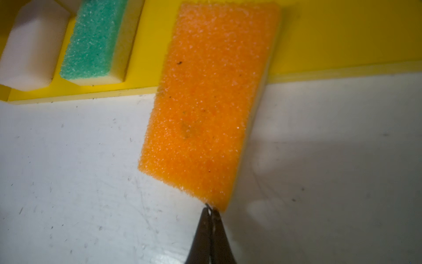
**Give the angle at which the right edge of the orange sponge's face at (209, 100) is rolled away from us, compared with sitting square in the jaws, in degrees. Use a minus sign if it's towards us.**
-16

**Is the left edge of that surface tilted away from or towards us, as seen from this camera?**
away from us

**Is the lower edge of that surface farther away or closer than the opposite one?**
closer

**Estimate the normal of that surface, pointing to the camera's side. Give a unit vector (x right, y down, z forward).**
x=-0.26, y=-0.08, z=-0.96

